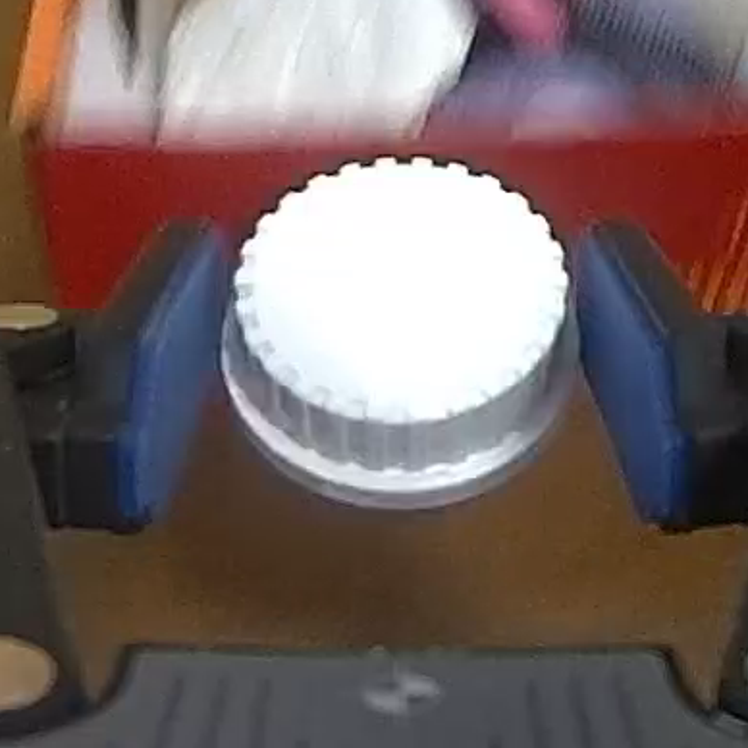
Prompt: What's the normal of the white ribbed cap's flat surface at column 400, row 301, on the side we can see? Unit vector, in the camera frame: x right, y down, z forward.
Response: (-0.04, -0.51, -0.86)

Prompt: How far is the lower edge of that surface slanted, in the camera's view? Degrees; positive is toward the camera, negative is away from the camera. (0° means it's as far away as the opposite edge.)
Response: 34

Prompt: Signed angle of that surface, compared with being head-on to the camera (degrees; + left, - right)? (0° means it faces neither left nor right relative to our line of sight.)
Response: 2

